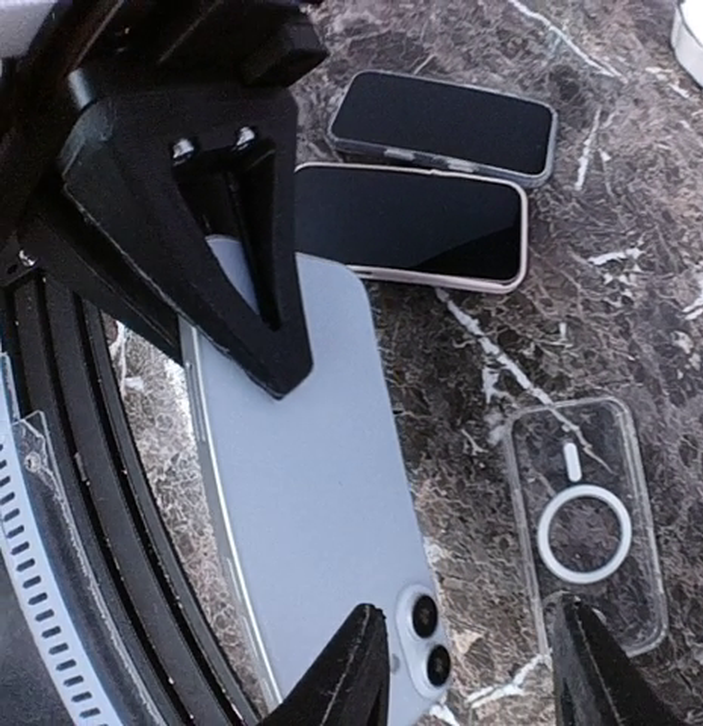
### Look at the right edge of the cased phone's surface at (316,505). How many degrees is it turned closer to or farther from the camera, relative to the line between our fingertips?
56° farther

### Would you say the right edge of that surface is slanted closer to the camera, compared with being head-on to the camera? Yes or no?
No

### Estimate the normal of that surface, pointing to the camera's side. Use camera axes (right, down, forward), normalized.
(0.69, -0.25, -0.67)

